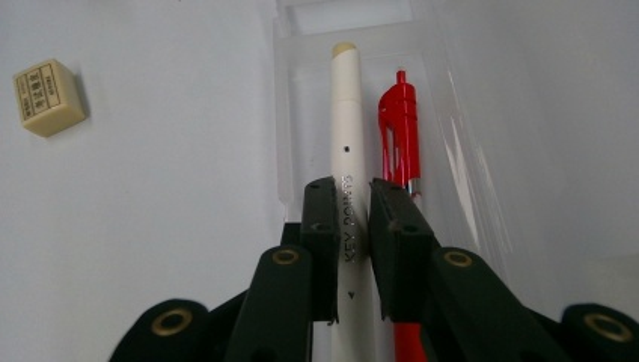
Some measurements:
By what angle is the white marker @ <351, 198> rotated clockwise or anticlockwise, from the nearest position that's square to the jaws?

anticlockwise by 1°

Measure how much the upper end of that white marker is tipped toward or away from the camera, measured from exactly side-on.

away by 17°

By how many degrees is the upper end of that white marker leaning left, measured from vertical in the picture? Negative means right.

2

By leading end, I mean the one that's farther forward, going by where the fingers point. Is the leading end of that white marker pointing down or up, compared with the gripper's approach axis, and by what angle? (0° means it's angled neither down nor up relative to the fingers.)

up by 56°

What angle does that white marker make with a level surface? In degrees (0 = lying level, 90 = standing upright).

4°

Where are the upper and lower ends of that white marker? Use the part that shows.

<344, 42> and <357, 361>

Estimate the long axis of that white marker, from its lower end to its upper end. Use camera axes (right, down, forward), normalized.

[-0.01, -0.96, 0.28]

